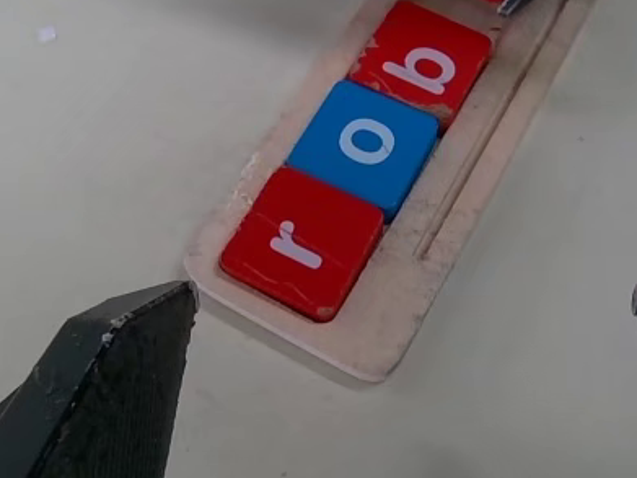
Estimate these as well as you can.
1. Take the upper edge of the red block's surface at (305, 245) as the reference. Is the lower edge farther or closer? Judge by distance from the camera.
closer
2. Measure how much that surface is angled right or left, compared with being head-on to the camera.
6 deg left
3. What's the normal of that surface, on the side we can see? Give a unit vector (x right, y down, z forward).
[-0.08, -0.38, -0.92]
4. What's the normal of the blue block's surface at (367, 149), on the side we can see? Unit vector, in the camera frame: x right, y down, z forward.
[-0.05, -0.41, -0.91]
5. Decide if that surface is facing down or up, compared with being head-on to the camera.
up
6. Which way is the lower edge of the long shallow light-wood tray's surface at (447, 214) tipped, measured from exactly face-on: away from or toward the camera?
toward the camera
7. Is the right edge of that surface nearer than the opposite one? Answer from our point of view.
no
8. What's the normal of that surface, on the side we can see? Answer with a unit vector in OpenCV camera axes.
[0.08, -0.33, -0.94]
